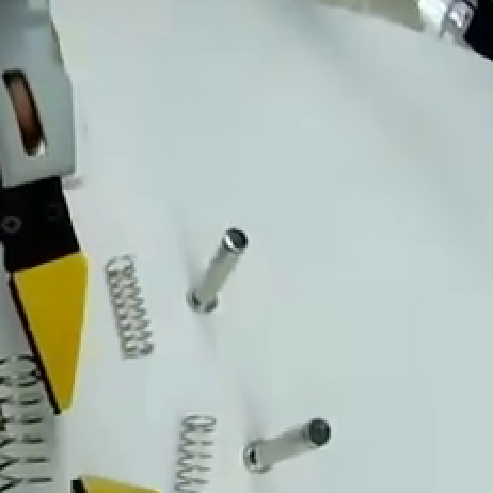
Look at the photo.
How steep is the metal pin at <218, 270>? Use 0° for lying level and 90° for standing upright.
88°

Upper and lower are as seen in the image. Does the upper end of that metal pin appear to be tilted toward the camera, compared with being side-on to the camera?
yes

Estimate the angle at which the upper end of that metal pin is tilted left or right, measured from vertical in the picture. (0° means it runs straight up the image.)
right by 30°

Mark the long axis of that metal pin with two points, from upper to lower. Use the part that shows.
<240, 230> and <195, 310>

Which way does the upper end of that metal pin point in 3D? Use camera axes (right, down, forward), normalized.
(0.34, -0.55, -0.76)

